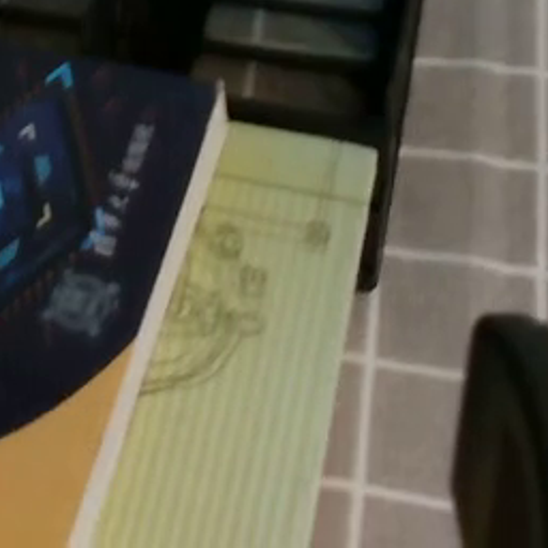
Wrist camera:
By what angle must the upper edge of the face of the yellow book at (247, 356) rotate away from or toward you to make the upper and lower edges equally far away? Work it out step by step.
Normal (right, down, forward): [0.03, -0.45, -0.89]
Result: Turn it 24 deg toward me
